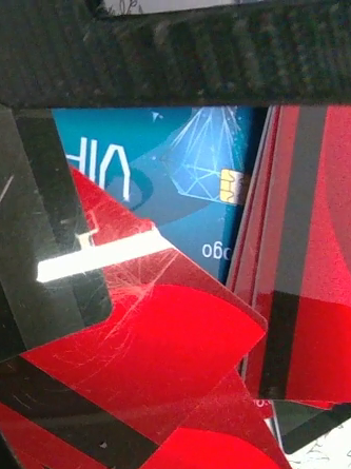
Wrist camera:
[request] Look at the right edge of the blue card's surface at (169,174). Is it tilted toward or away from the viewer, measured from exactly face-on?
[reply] away
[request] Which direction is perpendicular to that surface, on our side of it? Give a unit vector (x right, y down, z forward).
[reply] x=0.67, y=0.05, z=-0.74
